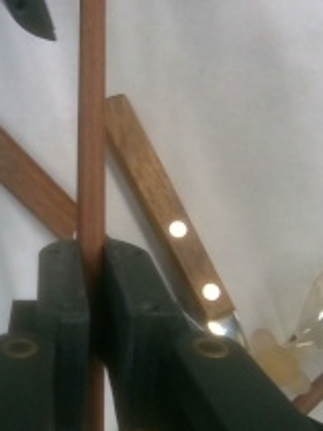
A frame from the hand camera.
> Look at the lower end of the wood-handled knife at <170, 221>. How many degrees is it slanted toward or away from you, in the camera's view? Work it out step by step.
Ends: lower <237, 346>; upper <106, 100>
Axis, upper to lower (right, down, forward): (0.46, 0.88, -0.10)
Result: 5° toward me
